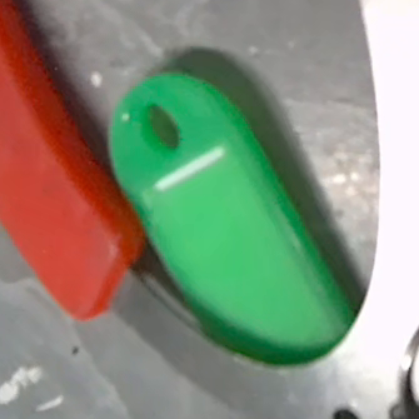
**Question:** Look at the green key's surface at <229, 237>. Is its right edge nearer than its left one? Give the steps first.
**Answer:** Normal (right, down, forward): (-0.55, 0.38, -0.75)
Result: yes

